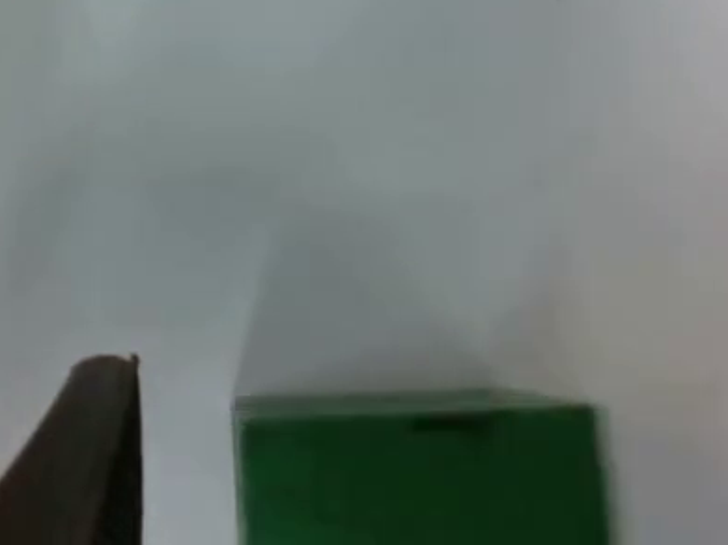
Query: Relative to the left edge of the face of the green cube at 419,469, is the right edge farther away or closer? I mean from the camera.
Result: Farther away.
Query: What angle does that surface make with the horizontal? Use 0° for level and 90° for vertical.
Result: 5°.
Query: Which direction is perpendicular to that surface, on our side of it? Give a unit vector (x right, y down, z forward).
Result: (0.14, -0.19, -0.97)
